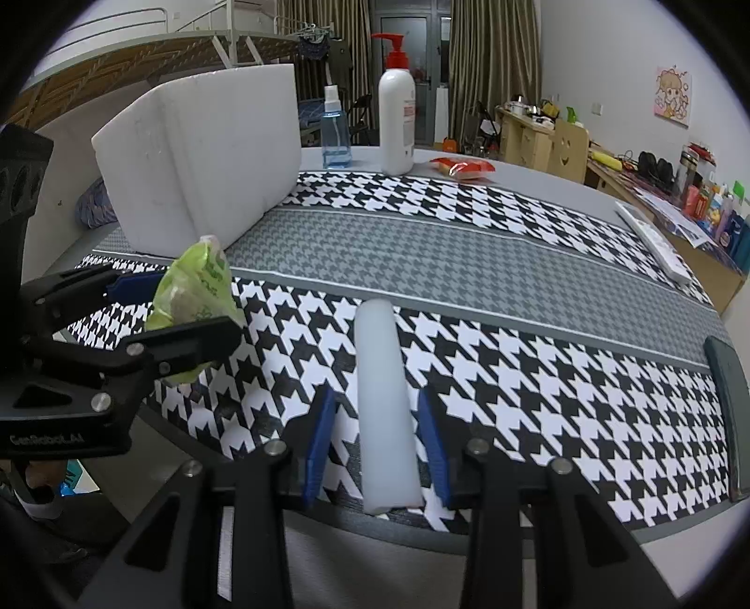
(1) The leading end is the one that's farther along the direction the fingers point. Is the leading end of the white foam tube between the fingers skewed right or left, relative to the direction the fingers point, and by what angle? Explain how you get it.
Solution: Ends: upper (372,299); lower (393,512)
Axis, lower to upper (right, down, forward): x=-0.07, y=-0.69, z=0.72
Fingers: x=0.00, y=-0.21, z=0.98
Result: 5 deg left.
